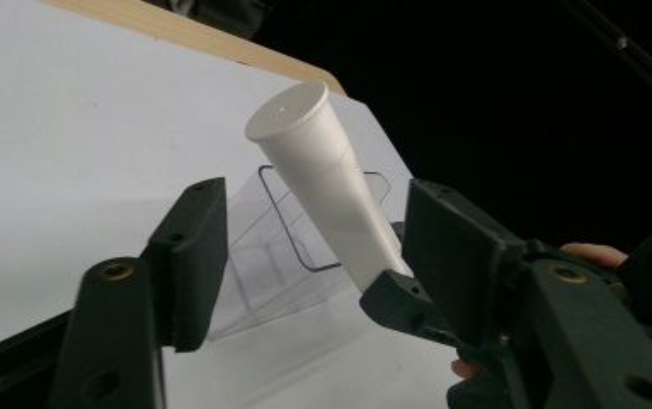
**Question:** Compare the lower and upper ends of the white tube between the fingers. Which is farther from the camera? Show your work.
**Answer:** Ends: upper (x=276, y=95); lower (x=388, y=286)
Axis, lower to upper (right, down, forward): [-0.41, -0.67, -0.62]
Result: The lower end

